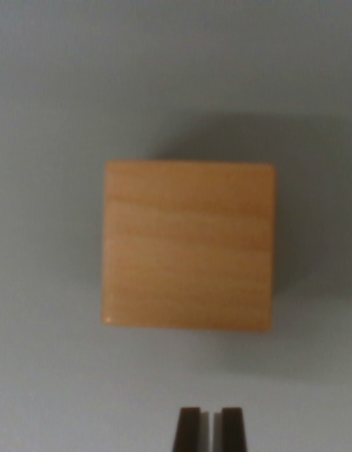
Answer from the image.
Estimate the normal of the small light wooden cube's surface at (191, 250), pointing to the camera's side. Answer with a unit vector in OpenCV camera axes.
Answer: x=-0.12, y=0.02, z=-0.99
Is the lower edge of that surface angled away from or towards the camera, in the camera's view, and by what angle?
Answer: Away by 4 deg.
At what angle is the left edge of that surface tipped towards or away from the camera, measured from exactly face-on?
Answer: Away by 6 deg.
